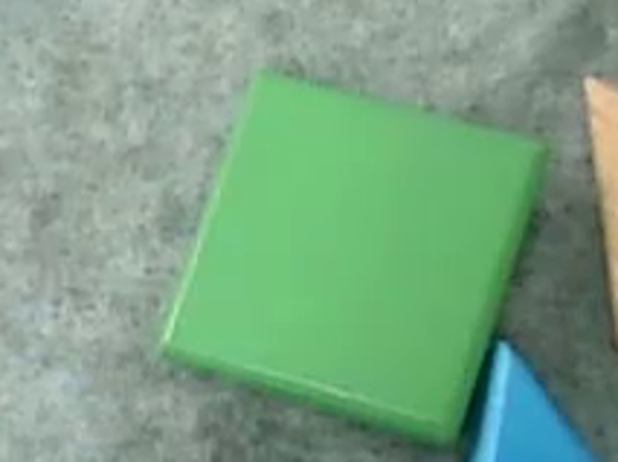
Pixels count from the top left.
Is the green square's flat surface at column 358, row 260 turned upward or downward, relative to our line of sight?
Up.
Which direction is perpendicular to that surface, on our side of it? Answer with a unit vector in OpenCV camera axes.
[-0.02, -0.27, -0.96]
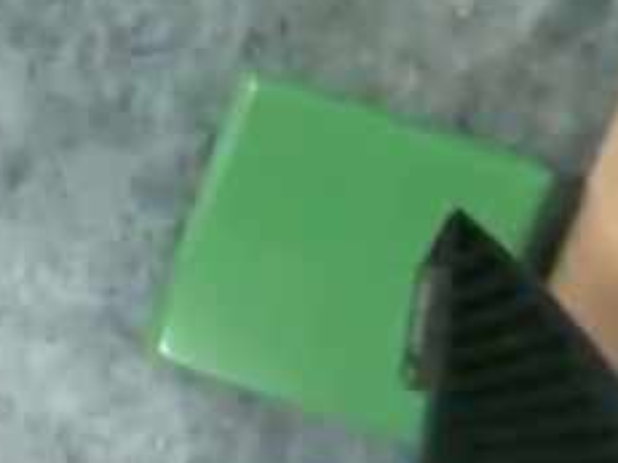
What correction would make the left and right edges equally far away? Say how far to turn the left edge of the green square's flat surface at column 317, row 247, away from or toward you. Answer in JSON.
{"turn": "away", "degrees": 8}
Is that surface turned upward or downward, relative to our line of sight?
Down.
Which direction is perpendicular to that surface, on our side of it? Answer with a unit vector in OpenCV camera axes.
[0.13, 0.31, -0.94]
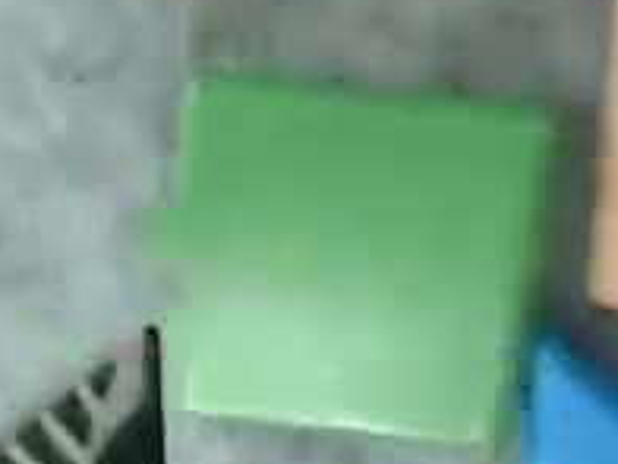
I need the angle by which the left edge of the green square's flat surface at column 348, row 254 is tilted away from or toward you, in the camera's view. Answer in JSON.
{"direction": "away", "degrees": 3}
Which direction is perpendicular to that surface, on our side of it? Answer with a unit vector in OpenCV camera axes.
[-0.07, 0.34, -0.94]
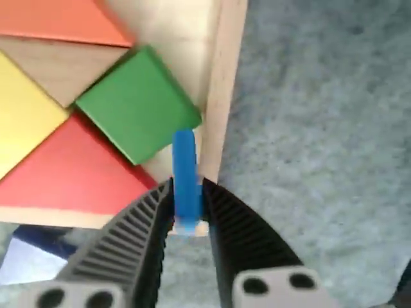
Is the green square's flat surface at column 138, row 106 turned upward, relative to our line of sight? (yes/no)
No.
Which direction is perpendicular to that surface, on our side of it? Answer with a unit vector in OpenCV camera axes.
[0.04, 0.49, -0.87]
